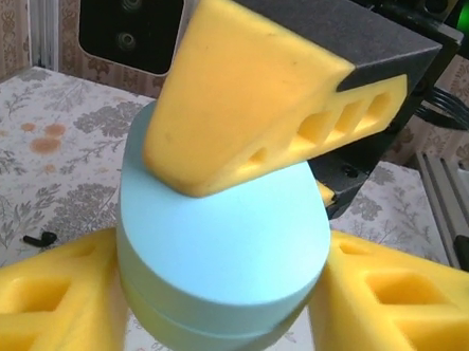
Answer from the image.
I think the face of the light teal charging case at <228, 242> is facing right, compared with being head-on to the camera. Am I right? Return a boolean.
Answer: true
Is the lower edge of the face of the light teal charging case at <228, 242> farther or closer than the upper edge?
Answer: closer
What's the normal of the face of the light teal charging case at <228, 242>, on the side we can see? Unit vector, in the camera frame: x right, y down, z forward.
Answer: [0.22, -0.63, -0.75]
